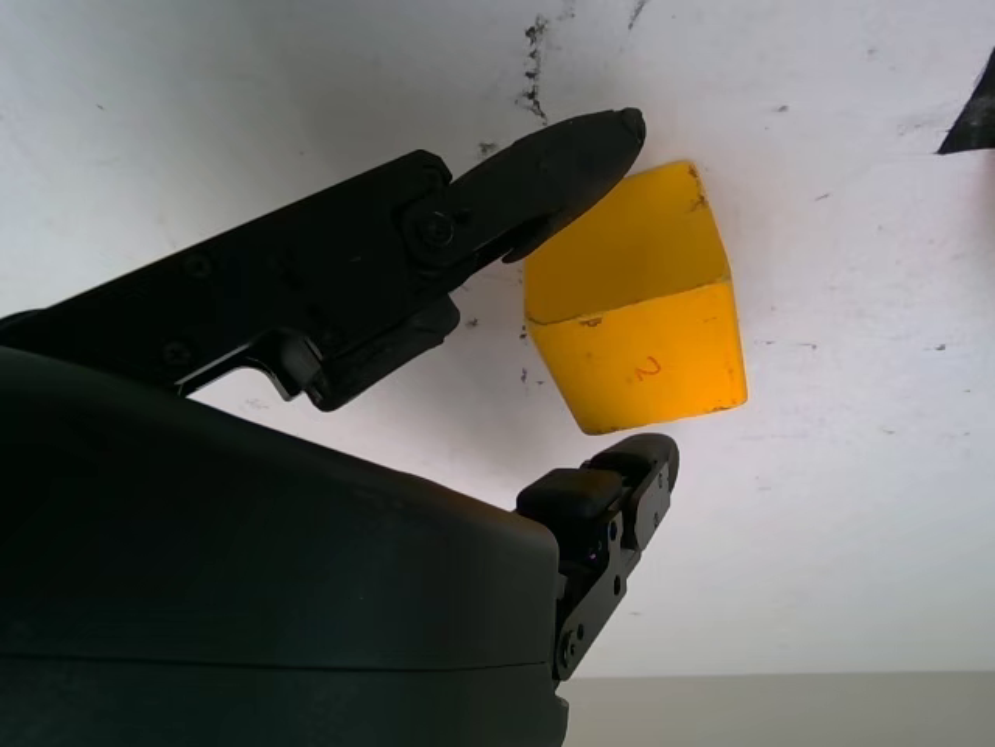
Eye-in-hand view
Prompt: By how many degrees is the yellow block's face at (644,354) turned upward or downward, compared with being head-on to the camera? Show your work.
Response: Normal (right, down, forward): x=-0.04, y=0.74, z=-0.67
Result: Down by 46 deg.

